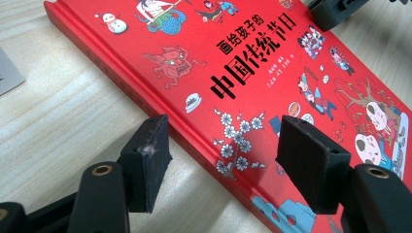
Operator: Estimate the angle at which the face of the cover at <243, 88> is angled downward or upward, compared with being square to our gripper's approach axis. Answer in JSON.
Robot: {"direction": "up", "degrees": 41}
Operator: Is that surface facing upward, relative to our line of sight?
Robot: Yes
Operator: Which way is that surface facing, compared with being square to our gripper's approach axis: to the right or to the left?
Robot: Right
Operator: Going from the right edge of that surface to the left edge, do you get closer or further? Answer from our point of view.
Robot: Closer
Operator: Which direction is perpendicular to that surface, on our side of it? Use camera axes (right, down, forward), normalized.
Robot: [0.35, -0.35, -0.87]
